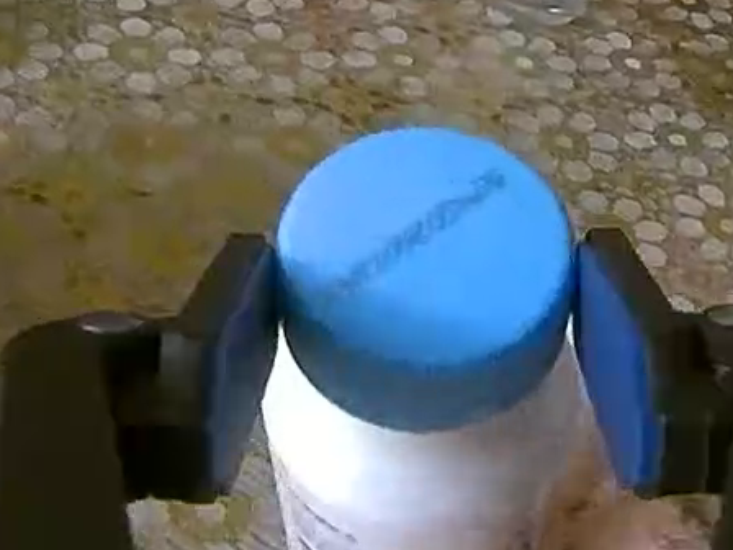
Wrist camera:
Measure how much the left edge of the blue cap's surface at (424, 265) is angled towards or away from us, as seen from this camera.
0 deg
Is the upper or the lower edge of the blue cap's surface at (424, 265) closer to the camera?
lower
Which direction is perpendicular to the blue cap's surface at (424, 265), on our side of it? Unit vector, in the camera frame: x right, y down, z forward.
(-0.03, -0.46, -0.89)
